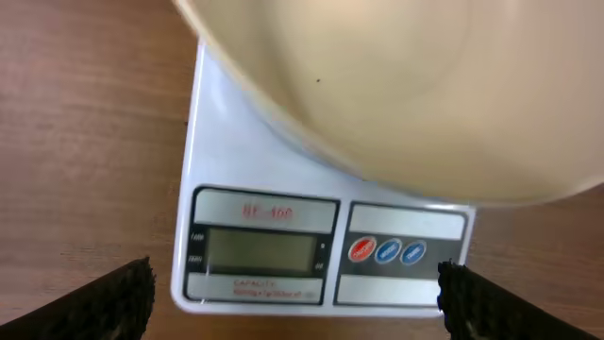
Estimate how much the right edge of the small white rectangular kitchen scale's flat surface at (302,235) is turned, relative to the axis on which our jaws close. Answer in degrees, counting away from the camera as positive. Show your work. Normal (right, down, forward): x=0.19, y=0.13, z=-0.97
Line between the fingertips: x=1.00, y=0.01, z=0.00
Result: 11
